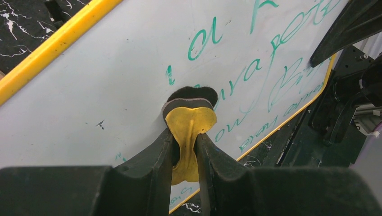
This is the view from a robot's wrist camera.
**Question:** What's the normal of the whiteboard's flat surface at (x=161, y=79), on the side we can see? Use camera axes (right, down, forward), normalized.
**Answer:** [0.48, 0.64, -0.60]

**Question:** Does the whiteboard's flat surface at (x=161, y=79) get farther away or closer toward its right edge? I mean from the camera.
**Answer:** Farther away.

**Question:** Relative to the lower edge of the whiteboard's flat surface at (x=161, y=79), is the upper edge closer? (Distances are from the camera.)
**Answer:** Yes.

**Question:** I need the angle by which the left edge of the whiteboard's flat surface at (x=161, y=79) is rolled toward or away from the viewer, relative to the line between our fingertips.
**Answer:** Toward by 28°.

